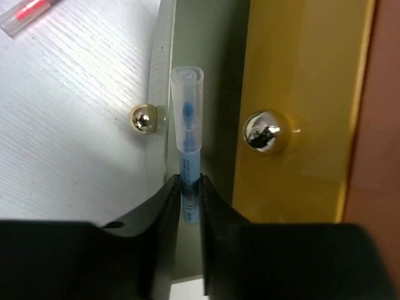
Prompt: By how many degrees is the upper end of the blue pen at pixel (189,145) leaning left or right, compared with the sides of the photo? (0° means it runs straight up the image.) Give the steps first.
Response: Ends: upper (187,66); lower (190,223)
Result: Left by 1°.

